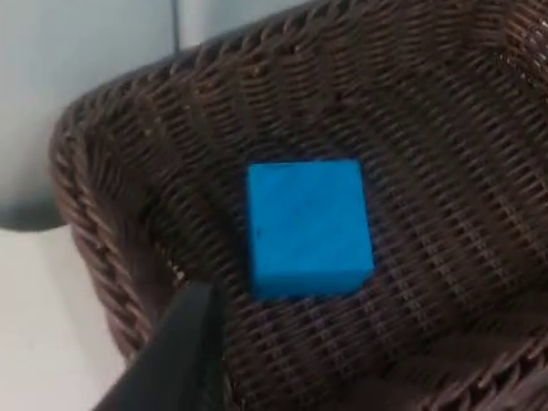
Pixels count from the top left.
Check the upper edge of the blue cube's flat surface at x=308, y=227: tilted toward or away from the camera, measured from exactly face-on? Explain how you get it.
Normal (right, down, forward): x=0.09, y=-0.30, z=-0.95
Result: away

